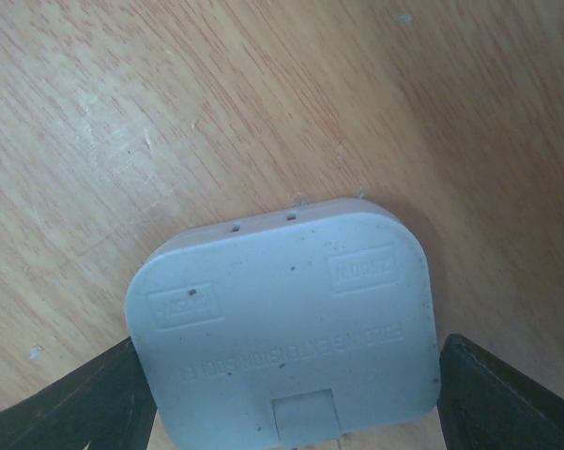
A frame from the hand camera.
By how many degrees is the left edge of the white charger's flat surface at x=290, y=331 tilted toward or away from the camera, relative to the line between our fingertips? 1 degree toward the camera
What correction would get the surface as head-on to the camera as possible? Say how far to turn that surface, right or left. 0 degrees
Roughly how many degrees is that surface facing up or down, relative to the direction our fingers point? 13 degrees up
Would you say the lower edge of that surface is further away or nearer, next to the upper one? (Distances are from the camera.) Further away
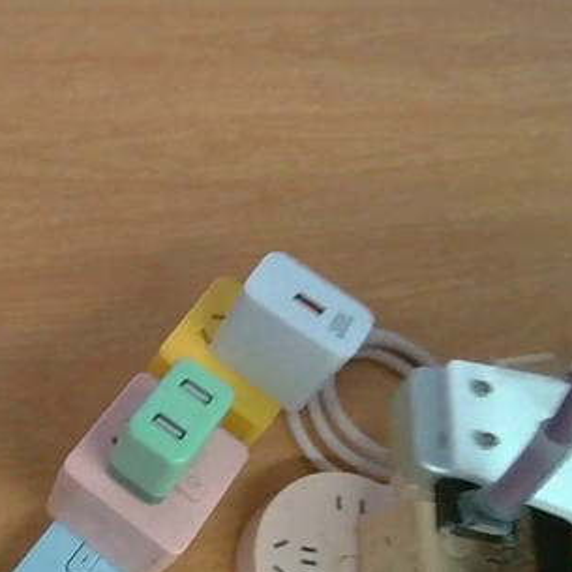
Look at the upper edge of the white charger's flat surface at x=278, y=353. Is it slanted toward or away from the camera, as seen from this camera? Toward the camera
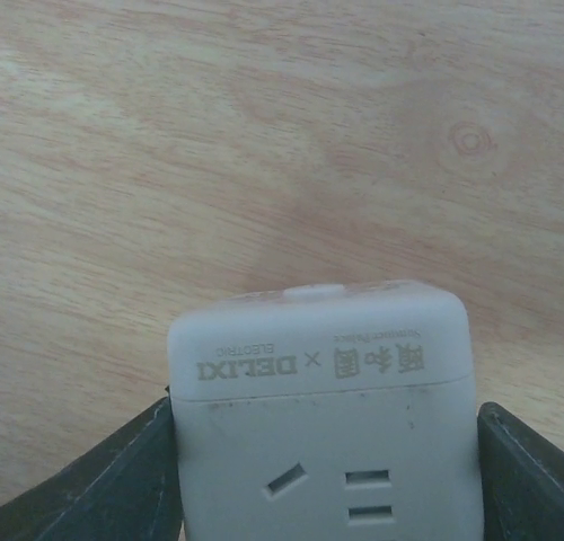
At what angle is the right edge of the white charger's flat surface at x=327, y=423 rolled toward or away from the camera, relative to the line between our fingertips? 0 degrees
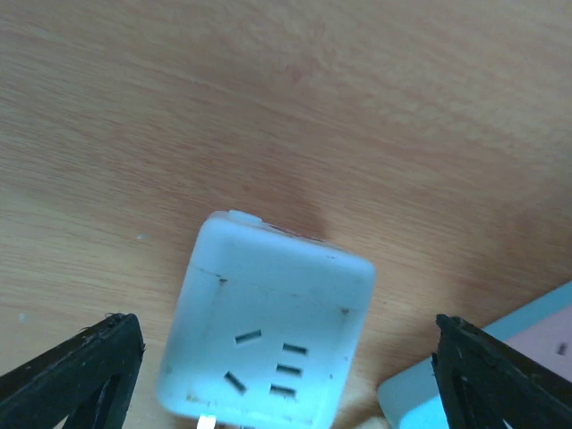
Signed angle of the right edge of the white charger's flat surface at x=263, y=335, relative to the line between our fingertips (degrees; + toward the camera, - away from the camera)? -9
